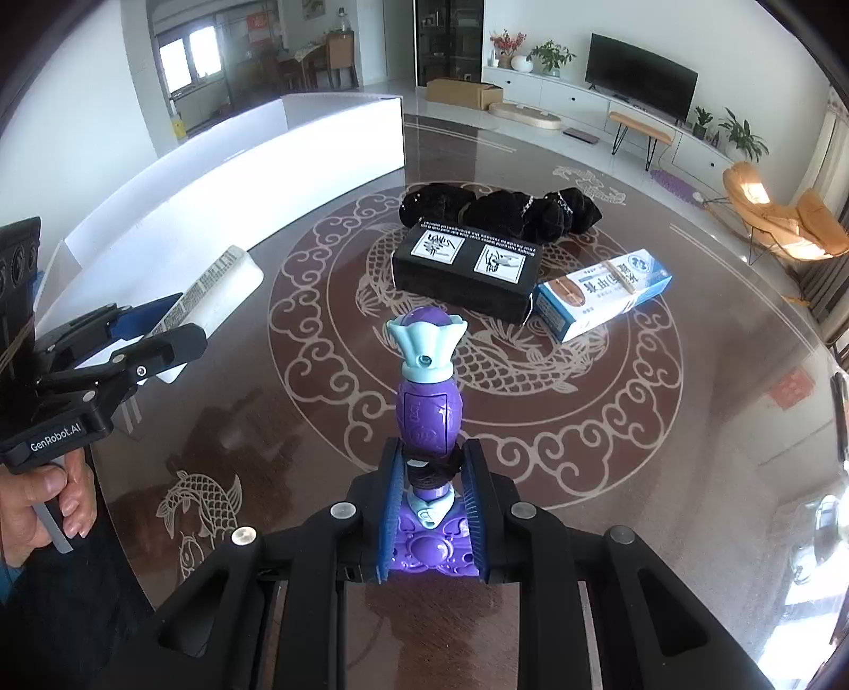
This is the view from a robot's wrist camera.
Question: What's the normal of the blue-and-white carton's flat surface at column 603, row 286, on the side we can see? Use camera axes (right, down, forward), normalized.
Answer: (-0.02, -0.53, -0.85)

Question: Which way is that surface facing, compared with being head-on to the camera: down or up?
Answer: Up

